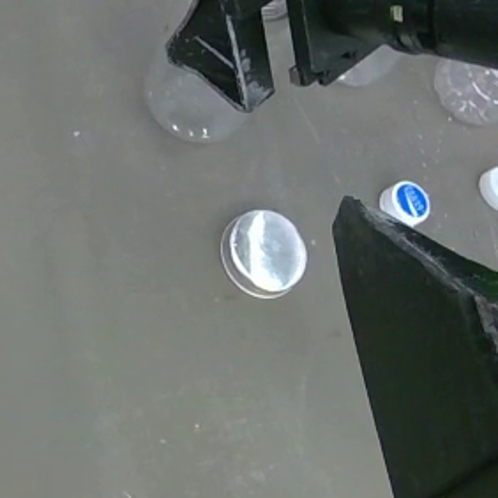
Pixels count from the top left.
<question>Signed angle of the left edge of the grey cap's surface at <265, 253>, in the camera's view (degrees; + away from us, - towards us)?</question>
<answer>-26</answer>
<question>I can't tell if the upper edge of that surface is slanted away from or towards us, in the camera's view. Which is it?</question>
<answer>away</answer>
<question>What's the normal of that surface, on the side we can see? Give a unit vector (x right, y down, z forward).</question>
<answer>x=0.40, y=-0.29, z=-0.87</answer>
